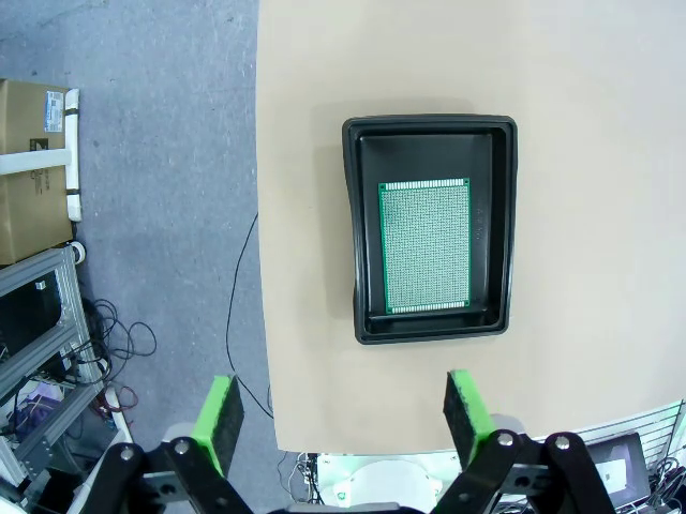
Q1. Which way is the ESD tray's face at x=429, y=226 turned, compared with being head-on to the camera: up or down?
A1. Down

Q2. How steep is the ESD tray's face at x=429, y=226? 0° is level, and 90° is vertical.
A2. 2°

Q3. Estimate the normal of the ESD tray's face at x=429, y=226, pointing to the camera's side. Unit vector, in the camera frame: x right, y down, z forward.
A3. [-0.01, 0.30, -0.95]

